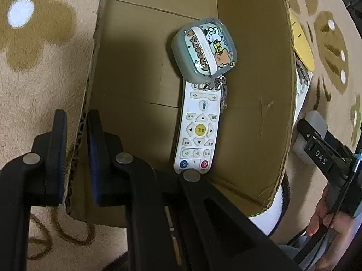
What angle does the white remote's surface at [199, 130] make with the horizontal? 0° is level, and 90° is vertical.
3°

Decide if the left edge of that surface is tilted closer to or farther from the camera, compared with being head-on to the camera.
closer

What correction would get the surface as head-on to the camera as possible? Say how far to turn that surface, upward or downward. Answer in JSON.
{"turn": "up", "degrees": 5}

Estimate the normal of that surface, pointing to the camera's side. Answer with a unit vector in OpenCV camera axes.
(0.36, 0.11, -0.93)

